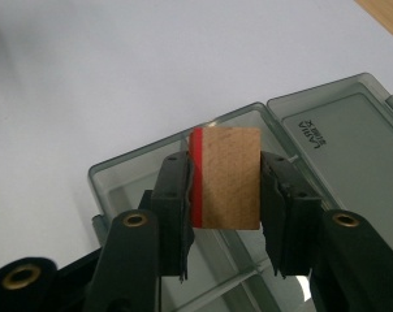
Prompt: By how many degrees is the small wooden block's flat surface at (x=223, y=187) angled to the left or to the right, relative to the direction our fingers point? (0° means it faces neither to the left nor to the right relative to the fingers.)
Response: left by 1 deg

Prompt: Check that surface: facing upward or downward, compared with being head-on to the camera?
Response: down

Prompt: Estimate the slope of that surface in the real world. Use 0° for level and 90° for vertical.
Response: 36 deg

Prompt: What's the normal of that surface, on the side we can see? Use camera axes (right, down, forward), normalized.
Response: (-0.02, 0.17, -0.99)

